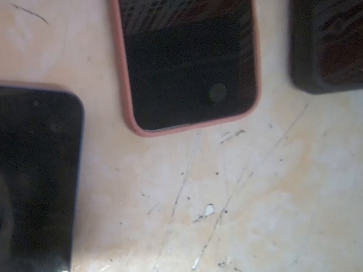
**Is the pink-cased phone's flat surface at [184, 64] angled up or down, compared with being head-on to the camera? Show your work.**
Normal (right, down, forward): (0.45, -0.07, -0.89)
Result: Up

